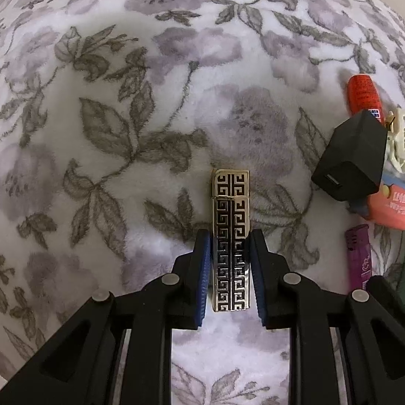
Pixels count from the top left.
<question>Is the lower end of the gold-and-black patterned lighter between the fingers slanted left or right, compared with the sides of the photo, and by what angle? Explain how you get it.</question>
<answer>Ends: lower x=229, y=312; upper x=231, y=168
Result: 1 deg left</answer>
